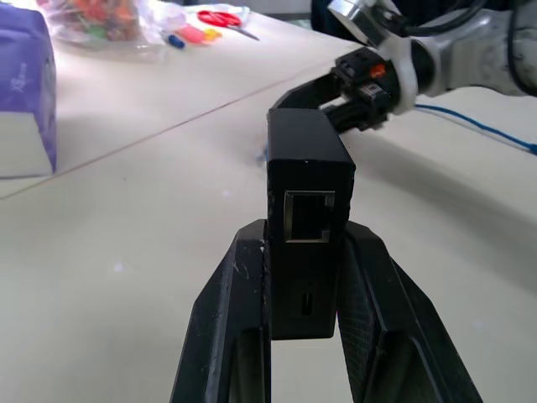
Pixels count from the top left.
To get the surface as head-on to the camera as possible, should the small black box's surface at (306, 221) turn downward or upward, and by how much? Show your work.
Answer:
Normal (right, down, forward): (0.02, 0.31, -0.95)
Result: Turn it up by 22 degrees.
